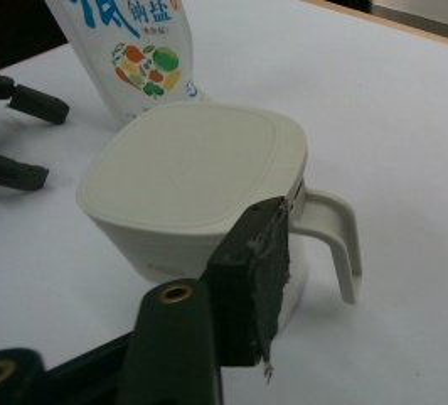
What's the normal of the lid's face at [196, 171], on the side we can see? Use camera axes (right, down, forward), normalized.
(-0.26, -0.62, -0.74)
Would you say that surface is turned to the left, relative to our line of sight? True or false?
true
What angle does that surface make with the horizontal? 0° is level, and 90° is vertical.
1 deg
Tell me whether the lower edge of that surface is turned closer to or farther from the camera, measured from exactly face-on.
closer
